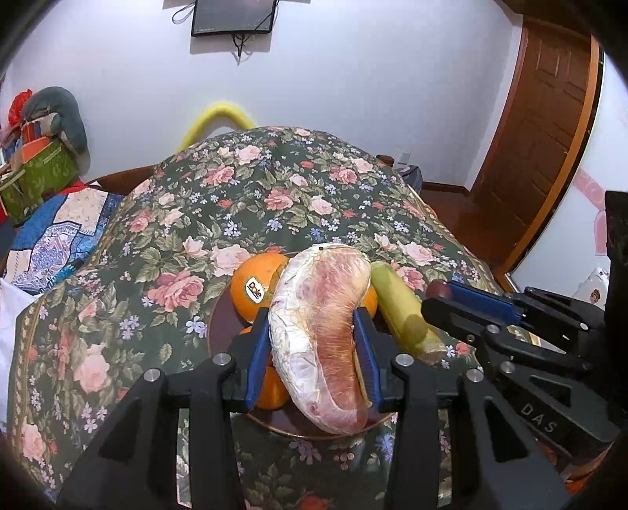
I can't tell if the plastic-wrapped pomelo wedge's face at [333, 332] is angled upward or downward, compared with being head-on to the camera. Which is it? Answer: Upward.
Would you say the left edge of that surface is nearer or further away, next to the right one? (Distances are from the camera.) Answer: Nearer.
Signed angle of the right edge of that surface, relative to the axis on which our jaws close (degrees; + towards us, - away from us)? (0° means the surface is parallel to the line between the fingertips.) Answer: -22
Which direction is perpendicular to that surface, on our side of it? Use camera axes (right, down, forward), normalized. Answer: [0.38, -0.53, -0.76]
